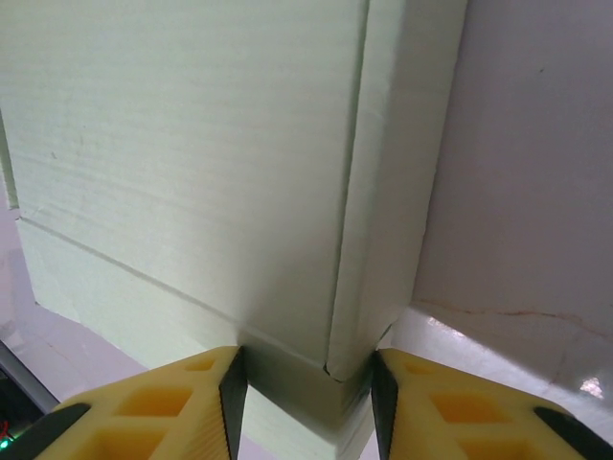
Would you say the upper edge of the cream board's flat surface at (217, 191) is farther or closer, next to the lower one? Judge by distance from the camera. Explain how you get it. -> Normal (right, down, forward): x=-0.54, y=0.24, z=-0.81
Result: closer
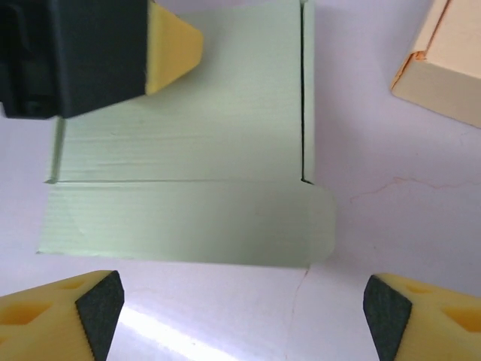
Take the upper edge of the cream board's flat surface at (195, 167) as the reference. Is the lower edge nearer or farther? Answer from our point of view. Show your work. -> Normal (right, down, forward): x=-0.21, y=-0.21, z=-0.95
Result: nearer
